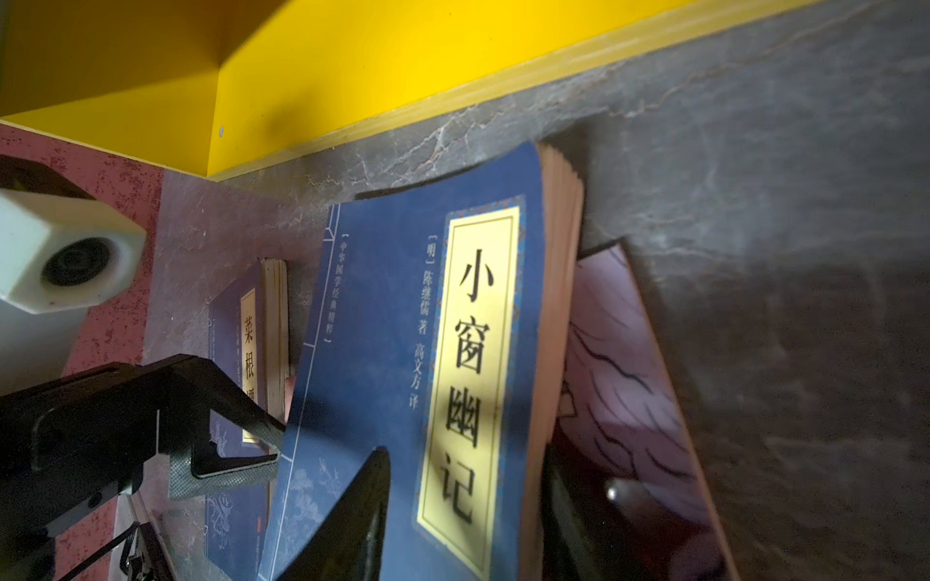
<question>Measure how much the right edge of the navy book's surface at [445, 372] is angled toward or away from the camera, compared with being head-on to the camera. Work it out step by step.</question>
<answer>Normal (right, down, forward): [-0.66, -0.12, -0.74]
Result: Toward the camera by 44 degrees</answer>
